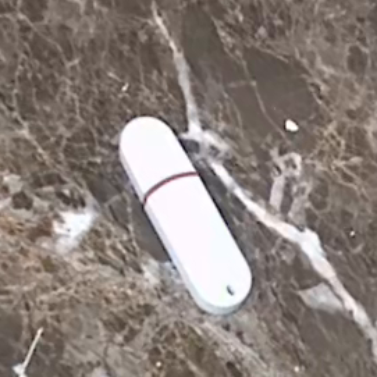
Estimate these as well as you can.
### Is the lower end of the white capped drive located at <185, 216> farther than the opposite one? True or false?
False.

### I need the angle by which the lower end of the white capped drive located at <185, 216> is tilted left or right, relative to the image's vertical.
28° right.

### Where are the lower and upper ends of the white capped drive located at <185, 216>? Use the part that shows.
<235, 311> and <134, 118>

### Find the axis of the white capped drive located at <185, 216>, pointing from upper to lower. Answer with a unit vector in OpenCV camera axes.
[0.46, 0.82, -0.34]

